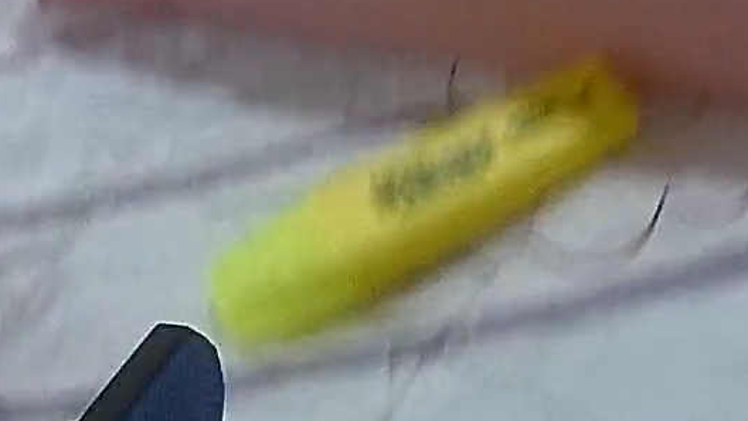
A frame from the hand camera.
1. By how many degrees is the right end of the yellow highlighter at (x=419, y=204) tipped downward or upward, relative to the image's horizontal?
Up by 30 degrees
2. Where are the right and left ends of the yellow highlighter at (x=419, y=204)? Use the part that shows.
(x=628, y=82) and (x=212, y=326)
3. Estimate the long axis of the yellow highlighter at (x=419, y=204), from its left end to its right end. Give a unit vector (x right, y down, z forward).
[0.86, -0.50, -0.02]
